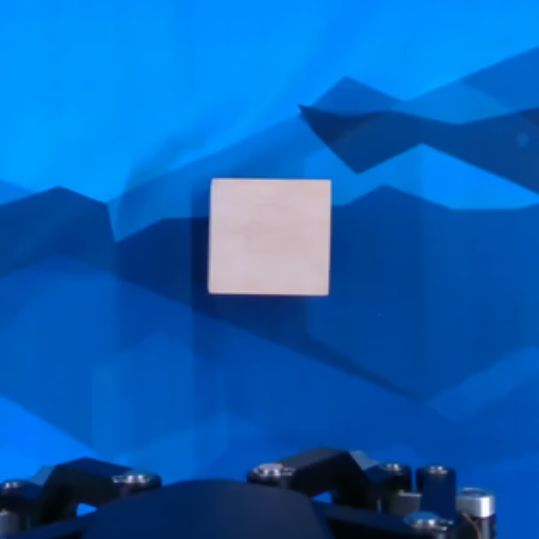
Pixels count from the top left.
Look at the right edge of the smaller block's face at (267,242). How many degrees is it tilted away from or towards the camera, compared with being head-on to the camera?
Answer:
away by 2°
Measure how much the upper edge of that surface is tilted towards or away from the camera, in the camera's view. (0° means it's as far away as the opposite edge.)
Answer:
towards by 1°
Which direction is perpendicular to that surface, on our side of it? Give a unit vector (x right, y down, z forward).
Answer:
x=0.05, y=0.06, z=-1.00
